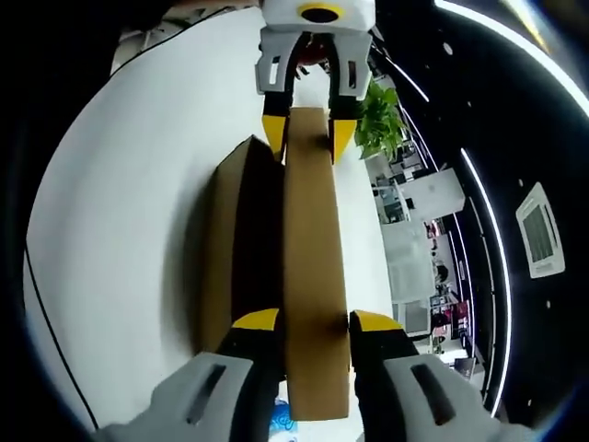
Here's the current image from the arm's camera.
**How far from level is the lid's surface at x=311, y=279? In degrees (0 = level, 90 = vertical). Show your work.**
Normal (right, down, forward): [-0.01, -0.45, -0.89]
Up: [0.75, -0.28, -0.60]
Result: 49°

